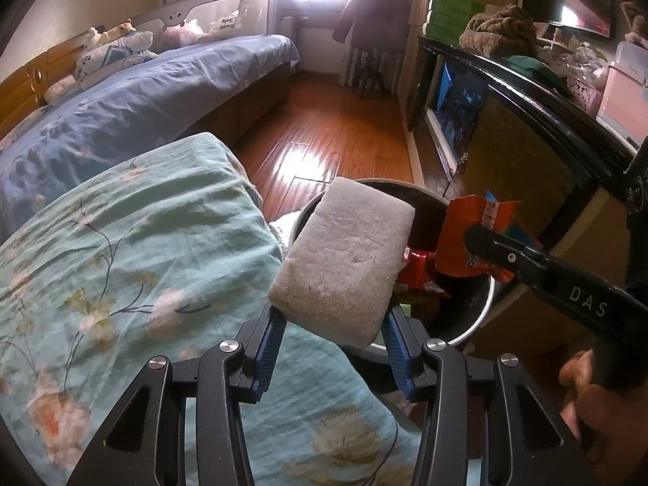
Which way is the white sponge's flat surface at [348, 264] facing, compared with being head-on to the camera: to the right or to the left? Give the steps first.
Normal (right, down, forward): x=0.10, y=-0.53, z=-0.84
Result: right

